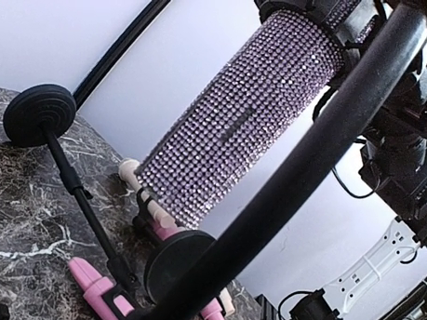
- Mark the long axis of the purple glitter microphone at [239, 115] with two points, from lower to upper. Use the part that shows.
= [160, 203] and [317, 25]
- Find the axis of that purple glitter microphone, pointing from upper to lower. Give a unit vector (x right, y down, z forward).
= (-0.67, 0.74, -0.01)
